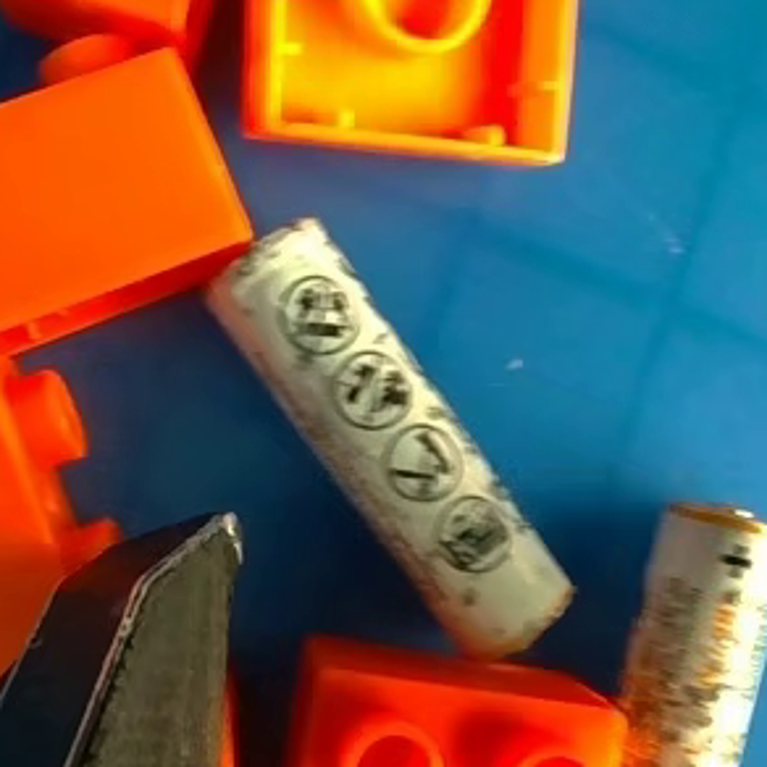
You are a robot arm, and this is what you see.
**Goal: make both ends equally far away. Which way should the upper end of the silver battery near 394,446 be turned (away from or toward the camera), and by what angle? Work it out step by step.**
Ends: upper 249,248; lower 536,639
Axis, lower to upper (right, down, forward): (-0.59, -0.81, -0.01)
Result: turn it 4 deg away from the camera

